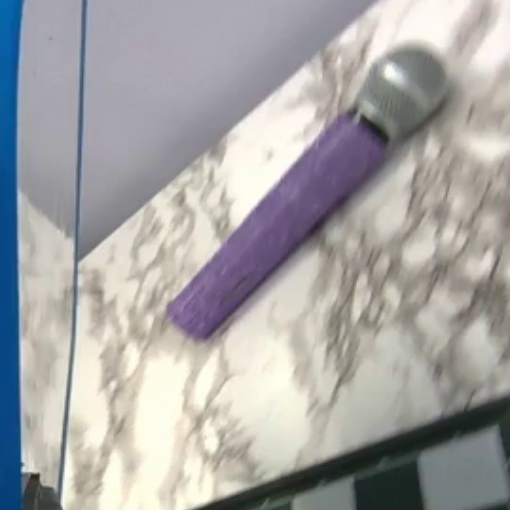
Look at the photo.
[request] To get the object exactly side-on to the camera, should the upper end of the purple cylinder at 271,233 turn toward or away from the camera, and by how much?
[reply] turn it 4 degrees away from the camera
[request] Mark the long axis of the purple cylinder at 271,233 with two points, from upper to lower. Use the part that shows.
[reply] 369,126 and 182,329
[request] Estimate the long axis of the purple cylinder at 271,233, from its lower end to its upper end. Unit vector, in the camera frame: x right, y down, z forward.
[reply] (0.67, -0.74, -0.11)
